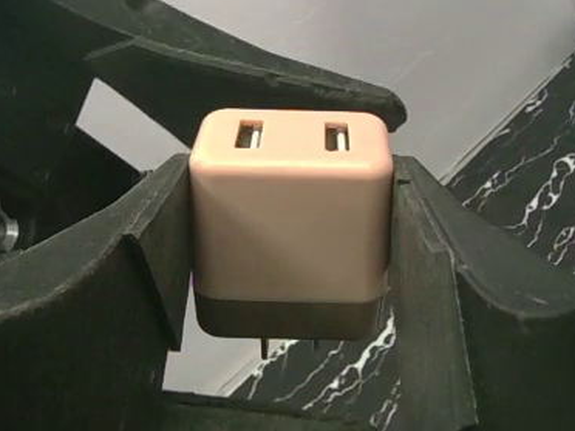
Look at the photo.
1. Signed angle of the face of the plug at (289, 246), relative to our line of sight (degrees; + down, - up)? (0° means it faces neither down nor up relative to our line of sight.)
33
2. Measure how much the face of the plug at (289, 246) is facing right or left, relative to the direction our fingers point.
Left by 4 deg
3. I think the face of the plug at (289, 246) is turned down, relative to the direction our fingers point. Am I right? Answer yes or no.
No
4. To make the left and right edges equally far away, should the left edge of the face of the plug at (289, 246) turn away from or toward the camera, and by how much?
Turn it toward the camera by 6 deg
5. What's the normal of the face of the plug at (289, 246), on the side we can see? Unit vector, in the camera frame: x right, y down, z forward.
x=-0.09, y=0.50, z=-0.86
